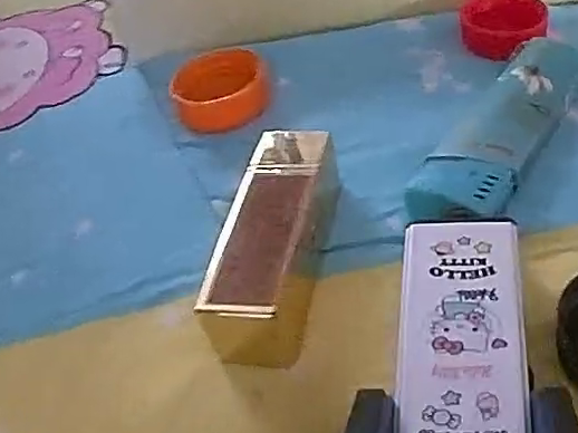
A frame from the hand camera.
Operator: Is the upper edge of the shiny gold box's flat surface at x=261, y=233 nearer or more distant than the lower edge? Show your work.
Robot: Normal (right, down, forward): (-0.16, -0.71, -0.68)
Result: More distant.
